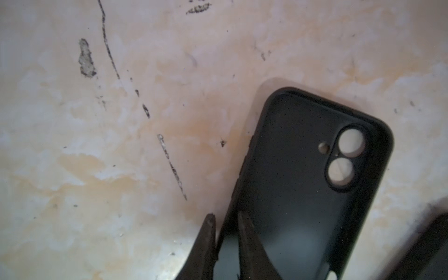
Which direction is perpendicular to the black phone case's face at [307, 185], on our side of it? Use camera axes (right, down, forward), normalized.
x=-0.03, y=0.05, z=-1.00

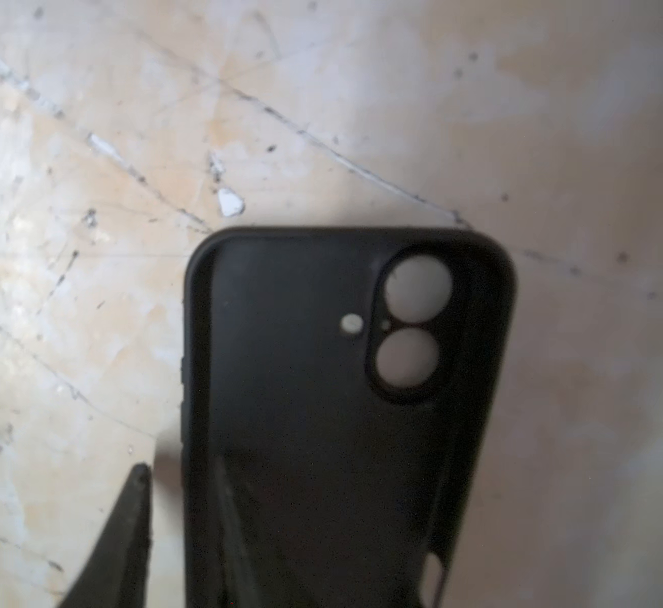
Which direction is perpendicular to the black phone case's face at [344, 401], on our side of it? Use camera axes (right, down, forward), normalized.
x=0.35, y=0.24, z=-0.91

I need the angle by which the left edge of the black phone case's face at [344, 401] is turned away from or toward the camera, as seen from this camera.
23° toward

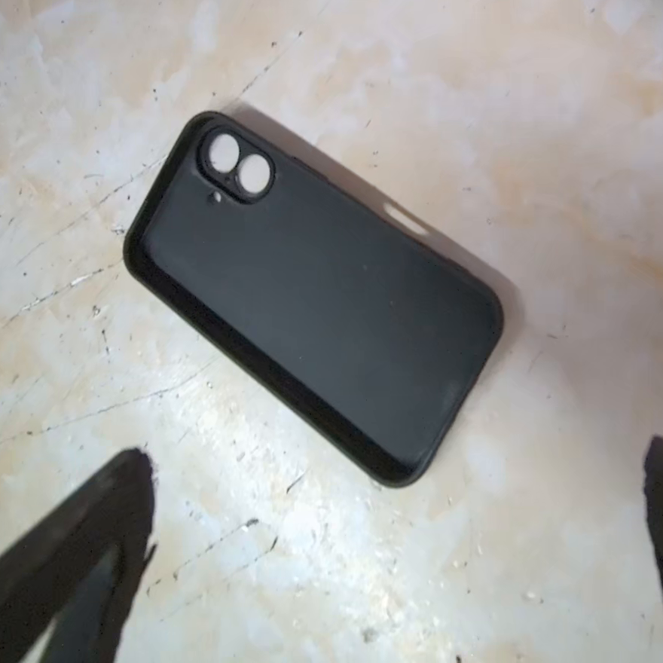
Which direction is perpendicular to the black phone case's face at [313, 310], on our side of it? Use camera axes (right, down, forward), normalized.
x=-0.36, y=0.06, z=-0.93

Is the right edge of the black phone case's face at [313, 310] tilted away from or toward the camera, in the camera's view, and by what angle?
23° toward

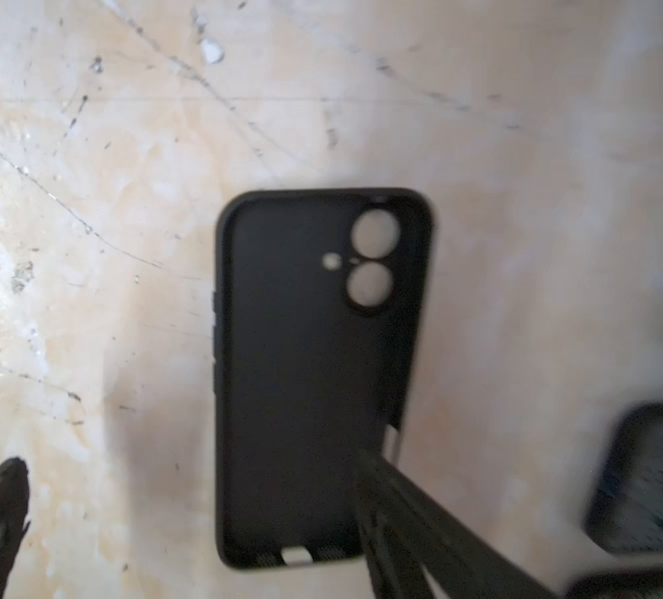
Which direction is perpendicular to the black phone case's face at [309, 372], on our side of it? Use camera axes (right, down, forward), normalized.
x=0.43, y=0.28, z=-0.86

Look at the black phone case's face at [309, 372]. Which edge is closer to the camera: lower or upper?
Upper

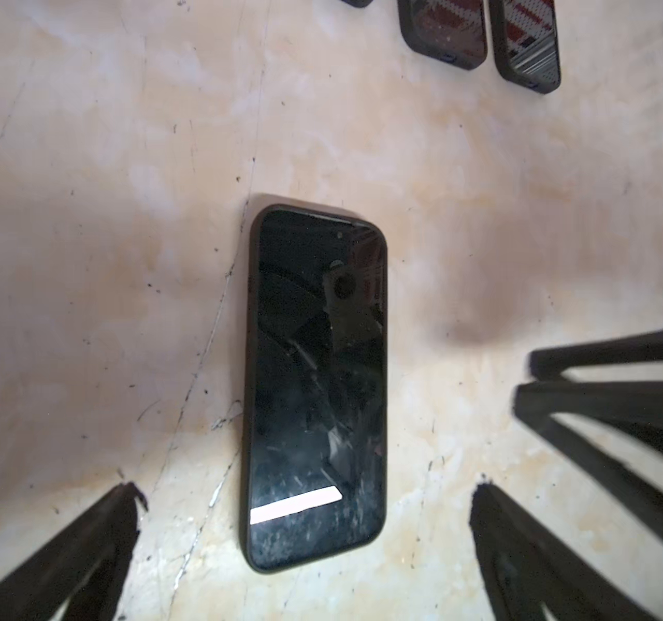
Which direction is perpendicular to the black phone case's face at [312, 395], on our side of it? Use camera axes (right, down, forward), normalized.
x=0.52, y=-0.06, z=-0.85

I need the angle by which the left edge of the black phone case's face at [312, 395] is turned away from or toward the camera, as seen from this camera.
28° toward

